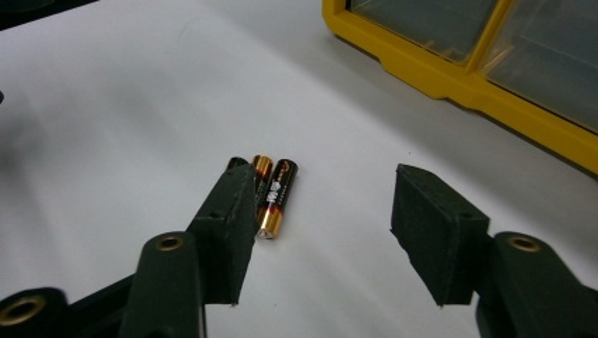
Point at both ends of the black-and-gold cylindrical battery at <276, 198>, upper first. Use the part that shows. <288, 159> and <264, 238>
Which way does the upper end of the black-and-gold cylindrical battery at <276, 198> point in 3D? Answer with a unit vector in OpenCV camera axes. (0.23, -0.82, 0.53)
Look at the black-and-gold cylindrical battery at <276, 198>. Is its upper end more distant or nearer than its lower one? More distant
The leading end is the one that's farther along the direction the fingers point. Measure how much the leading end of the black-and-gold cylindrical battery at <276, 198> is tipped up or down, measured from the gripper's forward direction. Up by 39 deg
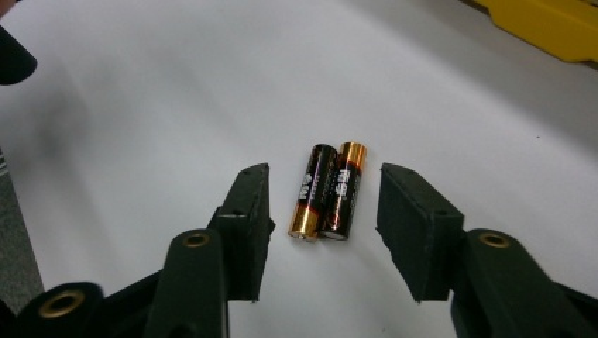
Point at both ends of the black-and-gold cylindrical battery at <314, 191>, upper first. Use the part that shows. <327, 145> and <301, 238>
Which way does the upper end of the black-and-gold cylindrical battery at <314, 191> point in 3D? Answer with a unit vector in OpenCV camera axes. (0.27, -0.89, 0.38)
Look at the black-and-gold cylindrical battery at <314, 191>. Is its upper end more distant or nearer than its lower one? More distant
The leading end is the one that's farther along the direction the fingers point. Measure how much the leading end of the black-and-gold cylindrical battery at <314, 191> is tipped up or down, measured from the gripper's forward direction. Up by 49 deg
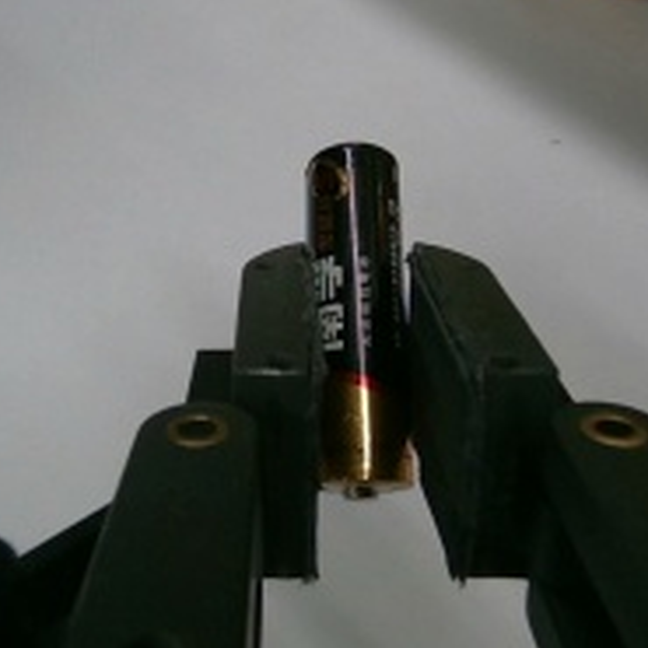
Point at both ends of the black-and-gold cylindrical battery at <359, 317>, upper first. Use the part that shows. <348, 144> and <371, 495>
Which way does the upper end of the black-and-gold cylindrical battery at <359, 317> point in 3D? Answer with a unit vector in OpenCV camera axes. (-0.05, -0.99, 0.16)
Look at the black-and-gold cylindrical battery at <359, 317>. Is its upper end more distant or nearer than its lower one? More distant
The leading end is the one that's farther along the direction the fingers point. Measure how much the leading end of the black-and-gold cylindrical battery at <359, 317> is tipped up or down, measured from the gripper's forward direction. Up by 58 deg
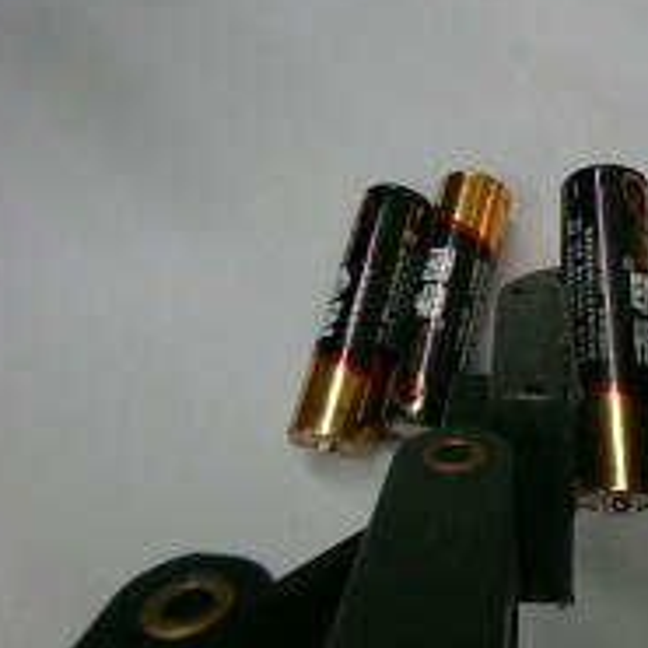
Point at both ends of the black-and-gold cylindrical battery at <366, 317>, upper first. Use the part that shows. <400, 186> and <330, 452>
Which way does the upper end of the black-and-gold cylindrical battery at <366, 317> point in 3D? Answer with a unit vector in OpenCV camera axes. (0.25, -0.92, 0.31)
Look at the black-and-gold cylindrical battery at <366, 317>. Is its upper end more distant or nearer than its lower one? More distant
